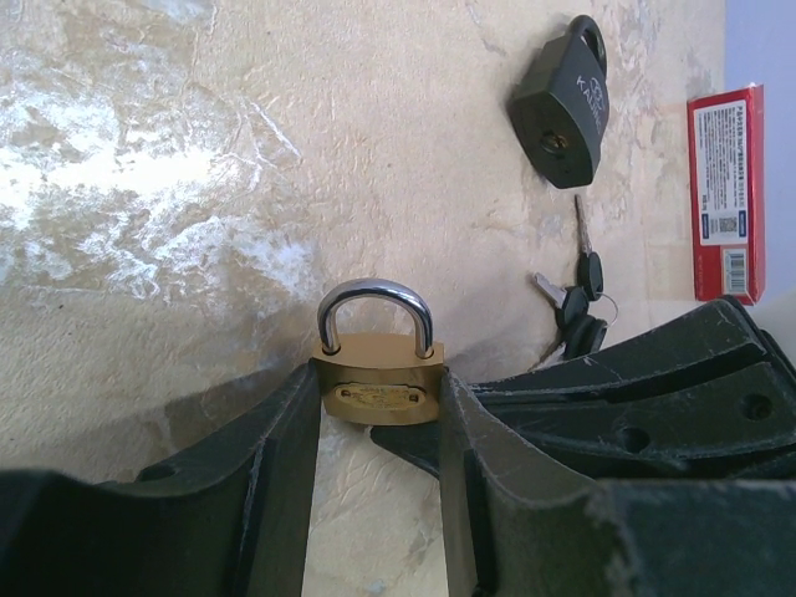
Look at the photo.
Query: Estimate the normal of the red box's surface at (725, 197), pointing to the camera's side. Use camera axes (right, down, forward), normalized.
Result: [-0.61, 0.38, -0.70]
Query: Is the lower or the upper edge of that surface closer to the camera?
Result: Upper.
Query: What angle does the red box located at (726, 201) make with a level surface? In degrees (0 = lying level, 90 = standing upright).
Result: 1°.
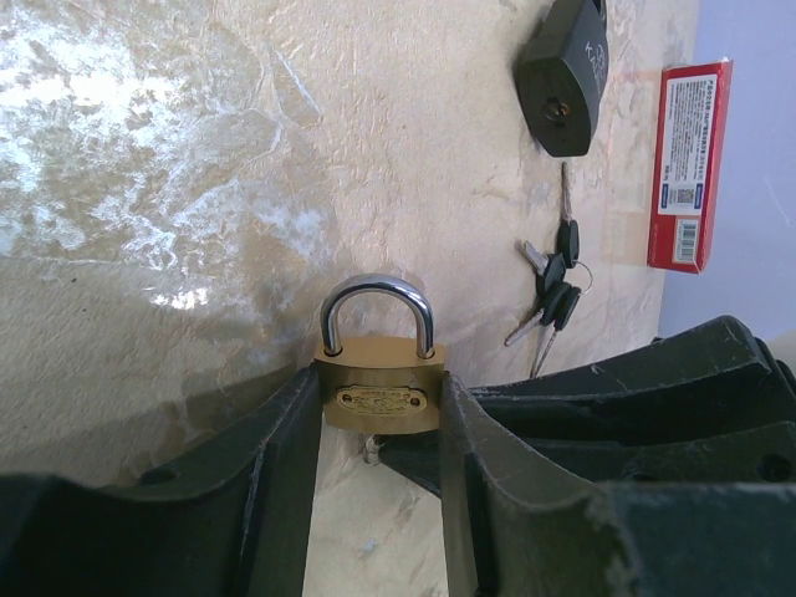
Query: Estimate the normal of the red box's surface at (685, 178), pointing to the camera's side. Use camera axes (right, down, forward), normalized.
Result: [-0.54, 0.44, -0.72]
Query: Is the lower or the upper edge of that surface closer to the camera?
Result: Upper.
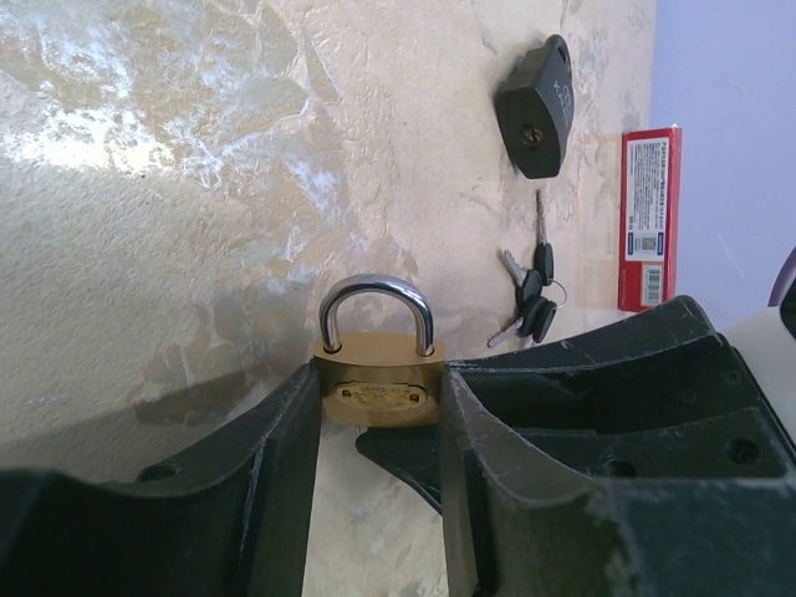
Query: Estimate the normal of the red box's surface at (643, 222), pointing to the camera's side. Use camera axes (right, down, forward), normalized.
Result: [-0.52, 0.30, -0.80]
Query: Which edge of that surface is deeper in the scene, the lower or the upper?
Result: Lower.
